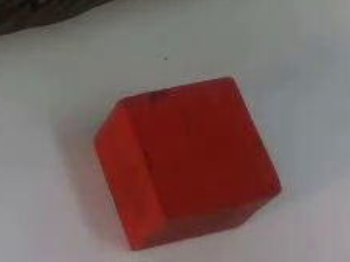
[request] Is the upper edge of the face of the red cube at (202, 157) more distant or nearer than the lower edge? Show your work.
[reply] Normal (right, down, forward): x=0.29, y=-0.34, z=-0.90
Result: More distant
